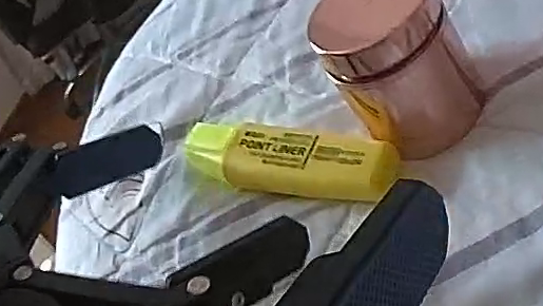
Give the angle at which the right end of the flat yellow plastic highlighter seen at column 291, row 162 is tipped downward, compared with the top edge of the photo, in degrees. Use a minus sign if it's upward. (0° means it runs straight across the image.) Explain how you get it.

Ends: right column 399, row 176; left column 185, row 145
Result: 8

